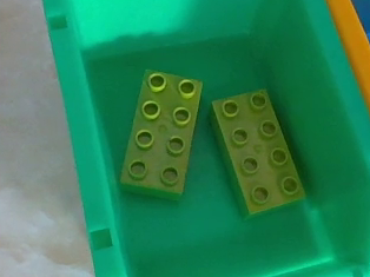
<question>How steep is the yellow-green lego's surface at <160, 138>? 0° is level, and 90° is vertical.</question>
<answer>2°</answer>
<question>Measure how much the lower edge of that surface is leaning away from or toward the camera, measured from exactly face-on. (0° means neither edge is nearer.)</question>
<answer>18° toward</answer>
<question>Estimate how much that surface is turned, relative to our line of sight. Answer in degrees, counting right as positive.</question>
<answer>2</answer>
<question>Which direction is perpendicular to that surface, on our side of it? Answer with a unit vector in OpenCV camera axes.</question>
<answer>x=0.08, y=-0.31, z=-0.95</answer>
